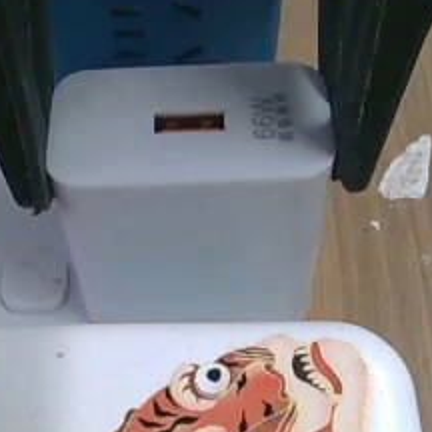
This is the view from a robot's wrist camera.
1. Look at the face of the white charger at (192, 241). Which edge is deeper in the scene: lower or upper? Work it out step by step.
Normal (right, down, forward): x=0.03, y=0.79, z=-0.61
Result: Lower.
